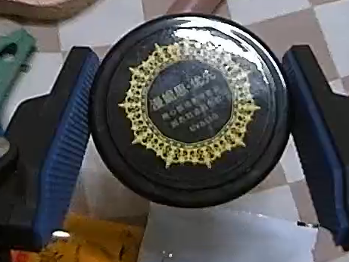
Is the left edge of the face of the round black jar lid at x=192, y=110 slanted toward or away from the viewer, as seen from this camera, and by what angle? 1 degree away.
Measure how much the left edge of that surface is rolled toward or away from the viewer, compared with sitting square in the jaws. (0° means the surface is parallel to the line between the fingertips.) 2 degrees away.
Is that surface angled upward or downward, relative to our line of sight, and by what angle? 13 degrees up.
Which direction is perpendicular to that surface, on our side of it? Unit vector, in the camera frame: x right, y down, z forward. (-0.05, -0.18, -0.98)
